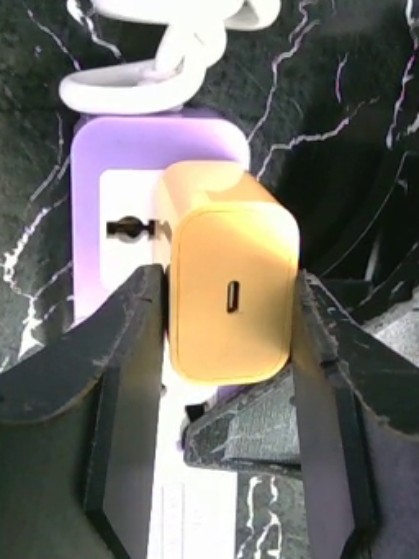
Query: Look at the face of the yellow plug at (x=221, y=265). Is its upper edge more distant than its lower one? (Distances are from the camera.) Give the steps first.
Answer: Normal (right, down, forward): x=0.16, y=0.36, z=-0.92
Result: no
